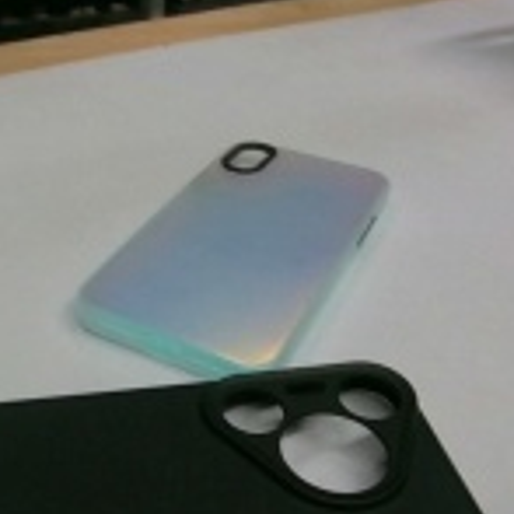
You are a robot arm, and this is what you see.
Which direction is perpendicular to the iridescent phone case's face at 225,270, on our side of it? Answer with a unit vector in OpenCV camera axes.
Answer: (0.15, -0.79, -0.59)
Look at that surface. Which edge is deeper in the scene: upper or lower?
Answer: upper
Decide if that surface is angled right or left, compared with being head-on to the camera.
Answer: right
